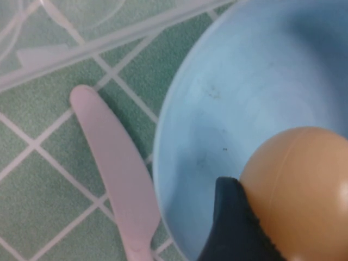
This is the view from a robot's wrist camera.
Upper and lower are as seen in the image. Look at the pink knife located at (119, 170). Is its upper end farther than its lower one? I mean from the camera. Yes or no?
no
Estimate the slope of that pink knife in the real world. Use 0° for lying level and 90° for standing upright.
0°
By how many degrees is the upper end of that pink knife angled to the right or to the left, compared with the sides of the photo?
22° left
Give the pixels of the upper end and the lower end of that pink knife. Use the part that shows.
(83, 84) and (155, 259)
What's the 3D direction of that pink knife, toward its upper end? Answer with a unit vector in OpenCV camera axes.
x=-0.32, y=-0.92, z=-0.22
